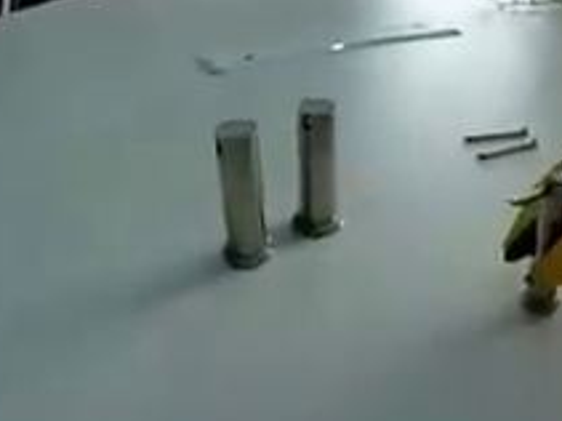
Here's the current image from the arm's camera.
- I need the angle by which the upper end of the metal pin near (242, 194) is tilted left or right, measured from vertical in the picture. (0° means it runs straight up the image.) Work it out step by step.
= Ends: upper (237, 120); lower (249, 268)
Result: Left by 5 deg.
